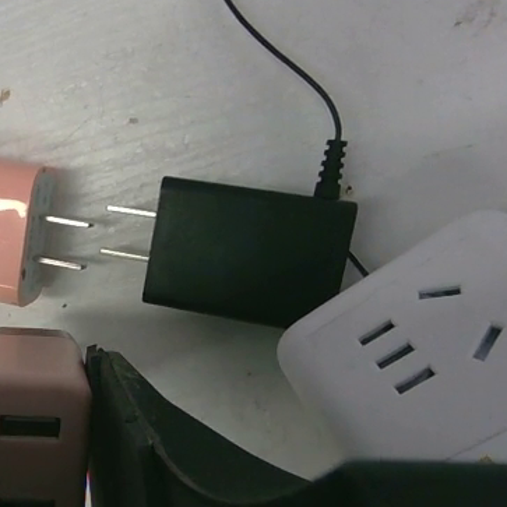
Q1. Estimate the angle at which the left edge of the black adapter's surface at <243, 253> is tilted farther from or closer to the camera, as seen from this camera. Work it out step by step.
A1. Normal (right, down, forward): [0.00, 0.09, -1.00]
Result: 1 degree farther

